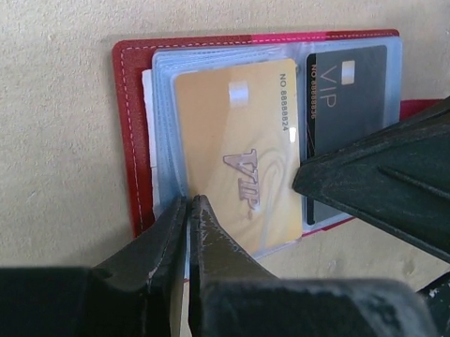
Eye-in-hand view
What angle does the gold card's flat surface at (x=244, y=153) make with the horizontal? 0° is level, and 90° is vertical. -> 3°
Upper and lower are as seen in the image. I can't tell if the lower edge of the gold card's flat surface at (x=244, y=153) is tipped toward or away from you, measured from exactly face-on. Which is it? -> away
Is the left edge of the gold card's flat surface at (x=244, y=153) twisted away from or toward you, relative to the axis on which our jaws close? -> toward
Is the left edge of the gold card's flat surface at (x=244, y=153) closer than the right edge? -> yep
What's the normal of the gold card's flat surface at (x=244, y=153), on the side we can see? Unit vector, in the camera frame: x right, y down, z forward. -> x=0.47, y=0.23, z=-0.85
